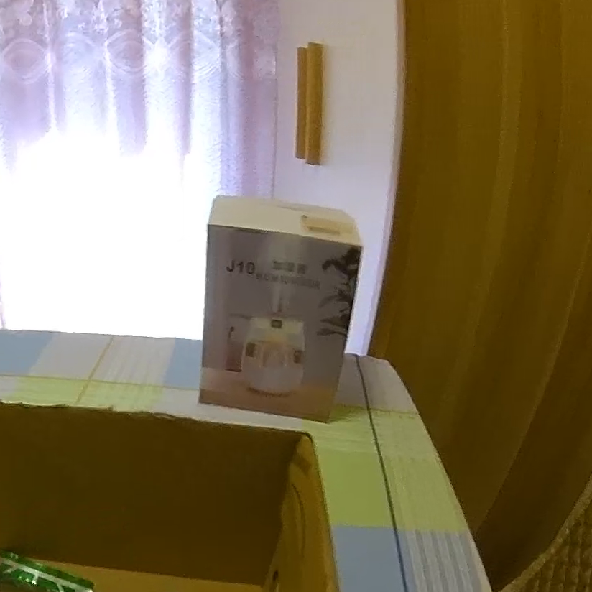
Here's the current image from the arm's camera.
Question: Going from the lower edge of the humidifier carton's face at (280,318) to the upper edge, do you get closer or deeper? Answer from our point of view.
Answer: closer

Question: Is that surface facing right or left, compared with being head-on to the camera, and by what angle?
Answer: right by 2 degrees

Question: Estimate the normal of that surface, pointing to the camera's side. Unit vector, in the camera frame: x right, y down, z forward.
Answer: [0.06, 0.35, -0.93]

